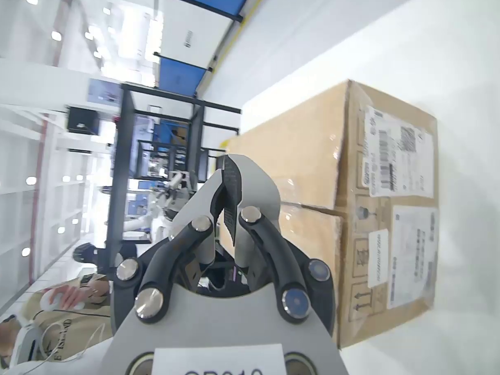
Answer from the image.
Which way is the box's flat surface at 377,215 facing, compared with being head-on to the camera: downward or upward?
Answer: Down
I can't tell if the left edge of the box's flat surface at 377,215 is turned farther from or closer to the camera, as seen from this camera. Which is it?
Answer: Closer
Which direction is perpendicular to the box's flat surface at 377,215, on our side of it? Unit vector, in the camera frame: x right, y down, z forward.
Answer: x=0.44, y=0.09, z=-0.89
